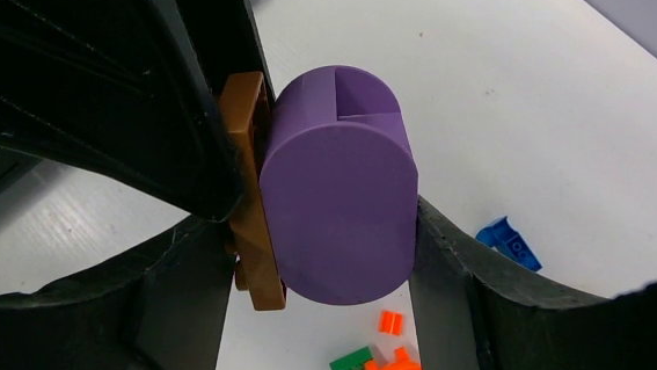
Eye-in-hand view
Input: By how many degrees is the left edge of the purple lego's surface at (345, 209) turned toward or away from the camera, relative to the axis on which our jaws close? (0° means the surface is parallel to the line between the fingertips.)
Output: toward the camera by 1 degree
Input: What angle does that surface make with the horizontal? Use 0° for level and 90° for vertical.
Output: 46 degrees
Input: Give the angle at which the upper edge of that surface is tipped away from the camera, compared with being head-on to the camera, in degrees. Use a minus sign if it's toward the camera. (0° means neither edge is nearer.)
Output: -38
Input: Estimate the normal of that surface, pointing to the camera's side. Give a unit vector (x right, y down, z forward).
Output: x=-0.01, y=0.57, z=-0.82
